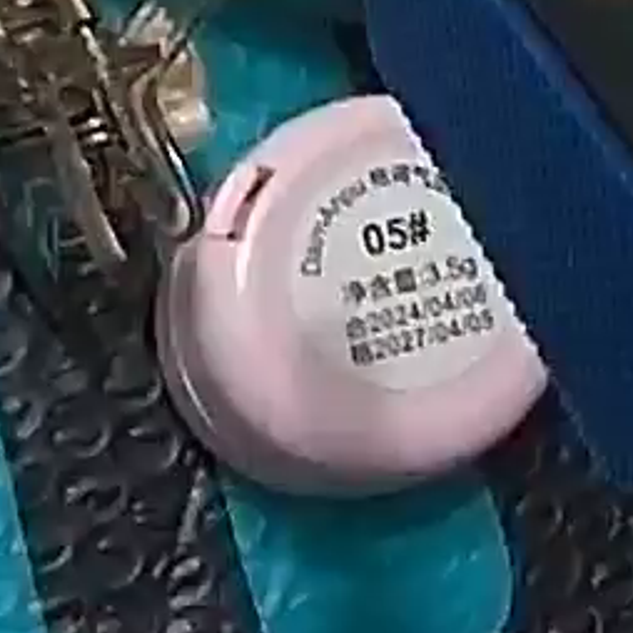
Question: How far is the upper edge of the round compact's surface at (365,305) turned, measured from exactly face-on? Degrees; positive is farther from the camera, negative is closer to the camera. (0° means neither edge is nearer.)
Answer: 13

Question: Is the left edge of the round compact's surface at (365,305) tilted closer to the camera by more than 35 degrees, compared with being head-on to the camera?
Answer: no

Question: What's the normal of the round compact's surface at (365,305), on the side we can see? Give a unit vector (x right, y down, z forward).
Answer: [0.33, -0.20, -0.92]

